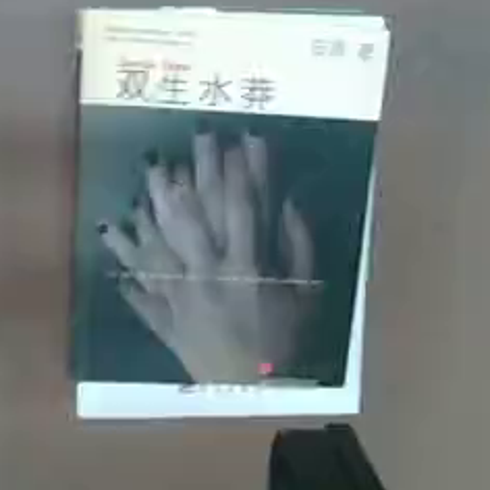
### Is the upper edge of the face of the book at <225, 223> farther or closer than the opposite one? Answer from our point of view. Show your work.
Normal (right, down, forward): x=0.17, y=0.27, z=-0.95
Result: closer

